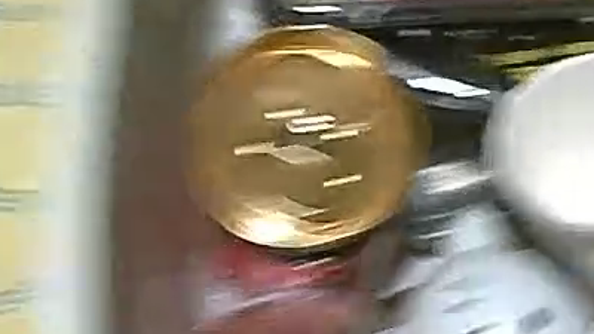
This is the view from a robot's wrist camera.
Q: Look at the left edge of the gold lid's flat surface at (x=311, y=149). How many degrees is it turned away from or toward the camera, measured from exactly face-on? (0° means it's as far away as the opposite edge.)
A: toward by 1°
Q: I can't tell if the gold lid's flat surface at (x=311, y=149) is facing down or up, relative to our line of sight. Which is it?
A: up
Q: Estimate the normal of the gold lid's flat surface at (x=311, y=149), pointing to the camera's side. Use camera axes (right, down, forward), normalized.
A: [0.00, -0.27, -0.96]
